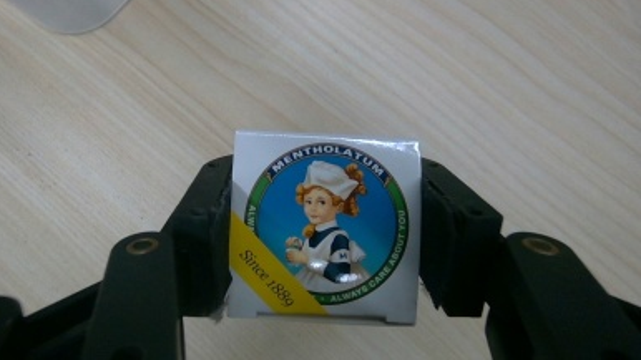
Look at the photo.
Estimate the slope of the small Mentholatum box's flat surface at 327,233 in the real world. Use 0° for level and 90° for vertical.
3°

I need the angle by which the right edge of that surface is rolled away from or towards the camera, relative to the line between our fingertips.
1° towards

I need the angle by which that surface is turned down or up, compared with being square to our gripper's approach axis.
24° up

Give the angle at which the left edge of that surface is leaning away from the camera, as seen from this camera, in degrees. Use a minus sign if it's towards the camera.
-5

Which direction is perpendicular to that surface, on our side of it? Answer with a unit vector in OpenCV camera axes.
[0.07, -0.06, -1.00]

